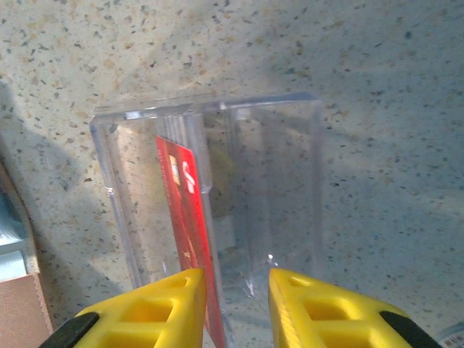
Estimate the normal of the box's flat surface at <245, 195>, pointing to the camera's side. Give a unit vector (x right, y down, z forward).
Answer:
[0.08, 0.28, -0.96]
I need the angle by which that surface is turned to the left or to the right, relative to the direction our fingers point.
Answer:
5 degrees right
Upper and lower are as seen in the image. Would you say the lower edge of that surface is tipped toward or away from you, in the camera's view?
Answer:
away
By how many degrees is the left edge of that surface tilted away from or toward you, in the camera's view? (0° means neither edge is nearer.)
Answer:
8 degrees toward
